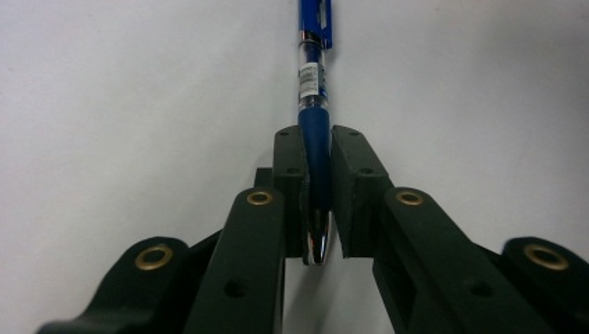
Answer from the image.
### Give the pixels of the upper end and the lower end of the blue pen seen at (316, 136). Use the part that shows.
(311, 0) and (320, 263)

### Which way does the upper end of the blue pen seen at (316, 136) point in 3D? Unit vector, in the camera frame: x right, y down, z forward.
(0.00, -0.89, 0.46)

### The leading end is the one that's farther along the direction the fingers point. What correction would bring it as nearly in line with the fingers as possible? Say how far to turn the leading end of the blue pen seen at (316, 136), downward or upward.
Turn it 44° downward

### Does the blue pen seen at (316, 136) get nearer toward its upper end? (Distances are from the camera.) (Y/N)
N

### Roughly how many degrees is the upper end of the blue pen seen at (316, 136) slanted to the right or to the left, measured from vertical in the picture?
2° to the left

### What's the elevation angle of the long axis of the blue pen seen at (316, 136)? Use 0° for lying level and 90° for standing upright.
1°

